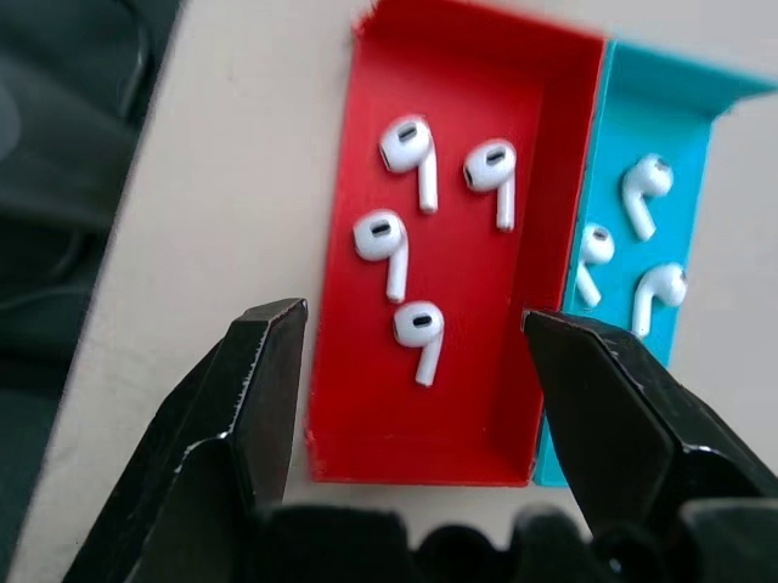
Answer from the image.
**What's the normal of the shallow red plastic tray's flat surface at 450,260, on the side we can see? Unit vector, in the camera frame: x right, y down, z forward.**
(0.19, 0.10, -0.98)

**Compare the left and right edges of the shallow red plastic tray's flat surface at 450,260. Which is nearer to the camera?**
The left edge

